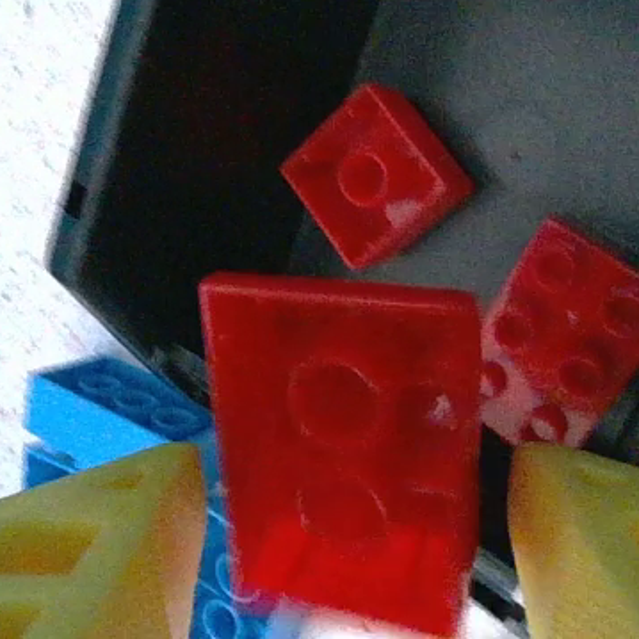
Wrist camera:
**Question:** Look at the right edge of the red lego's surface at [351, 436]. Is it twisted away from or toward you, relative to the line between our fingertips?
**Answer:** Toward.

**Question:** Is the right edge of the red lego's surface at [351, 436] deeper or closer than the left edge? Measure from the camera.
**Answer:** Closer.

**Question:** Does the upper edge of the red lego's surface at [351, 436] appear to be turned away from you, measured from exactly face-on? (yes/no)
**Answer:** No.

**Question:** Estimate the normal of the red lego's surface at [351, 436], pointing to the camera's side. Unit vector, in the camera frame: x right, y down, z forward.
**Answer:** (-0.27, 0.39, -0.88)

